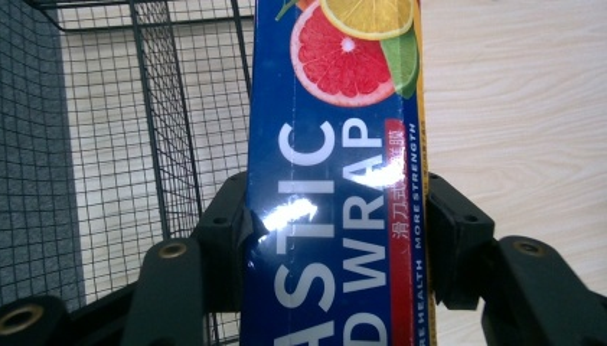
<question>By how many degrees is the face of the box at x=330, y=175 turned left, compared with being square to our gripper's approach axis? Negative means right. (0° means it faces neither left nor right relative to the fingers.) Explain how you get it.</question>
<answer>Normal (right, down, forward): (-0.03, -0.19, -0.98)
Fingers: (-0.01, -0.30, 0.95)
Result: 2</answer>
